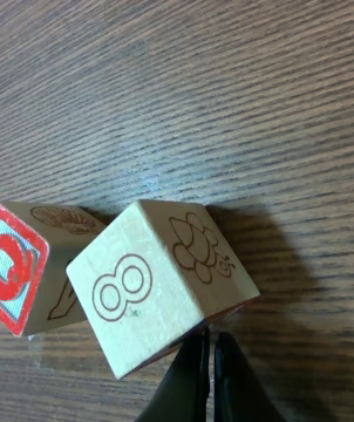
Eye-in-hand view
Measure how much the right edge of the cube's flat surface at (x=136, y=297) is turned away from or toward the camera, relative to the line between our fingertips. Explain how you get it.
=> Normal (right, down, forward): [-0.53, -0.02, -0.85]
Line between the fingertips: [1.00, 0.01, -0.09]
Result: toward by 27°
